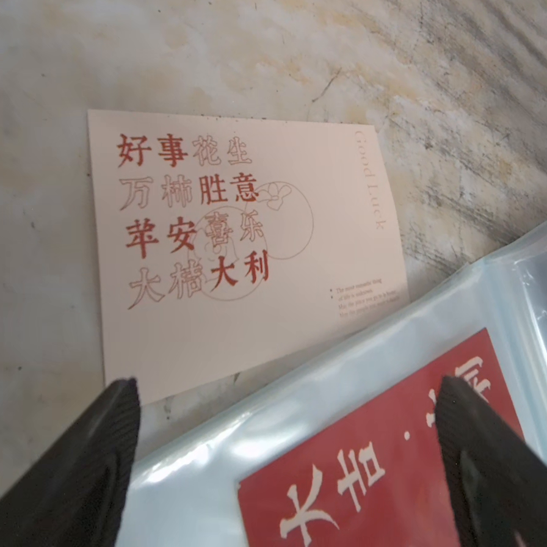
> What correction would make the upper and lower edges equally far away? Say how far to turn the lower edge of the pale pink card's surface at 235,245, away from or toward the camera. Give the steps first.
Normal (right, down, forward): (0.51, -0.06, -0.86)
Result: Turn it 7 degrees away from the camera
